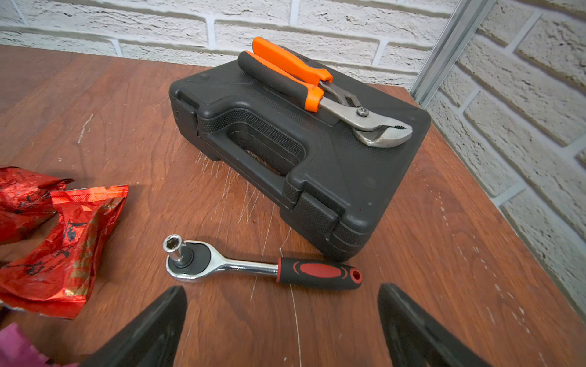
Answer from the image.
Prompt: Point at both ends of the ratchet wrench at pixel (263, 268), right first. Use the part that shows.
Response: (362, 279) and (159, 256)

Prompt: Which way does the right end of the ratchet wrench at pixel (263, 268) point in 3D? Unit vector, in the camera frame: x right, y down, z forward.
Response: x=1.00, y=0.10, z=0.01

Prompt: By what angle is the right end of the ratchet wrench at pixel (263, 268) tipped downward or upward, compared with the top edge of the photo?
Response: Down by 6 degrees.

